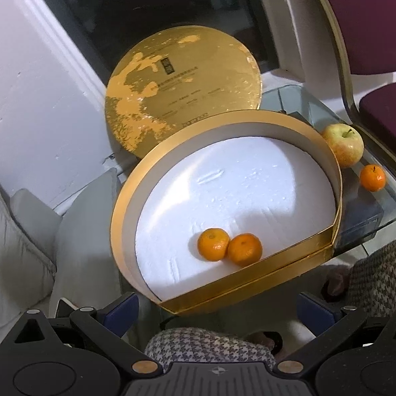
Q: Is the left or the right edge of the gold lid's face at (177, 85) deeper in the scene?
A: Left
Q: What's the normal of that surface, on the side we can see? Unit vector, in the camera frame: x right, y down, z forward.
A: (-0.17, 0.04, -0.98)
